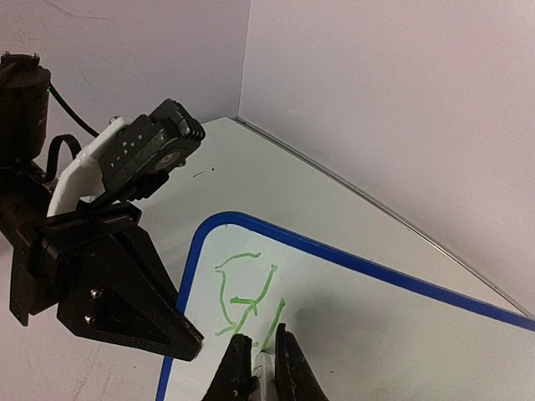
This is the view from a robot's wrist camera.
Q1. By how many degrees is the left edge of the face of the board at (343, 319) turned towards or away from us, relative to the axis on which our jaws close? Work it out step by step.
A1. Normal (right, down, forward): (-0.25, 0.10, -0.96)
Line between the fingertips: (1.00, -0.01, 0.02)
Result: Away by 15°.

